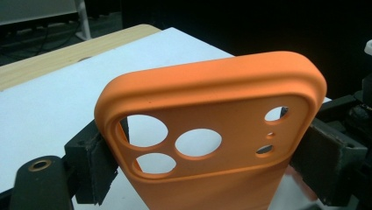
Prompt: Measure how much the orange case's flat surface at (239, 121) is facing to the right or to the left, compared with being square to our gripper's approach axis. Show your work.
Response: Normal (right, down, forward): x=0.06, y=0.63, z=-0.78
Fingers: x=0.00, y=-0.30, z=0.95
Result: to the right by 4 degrees

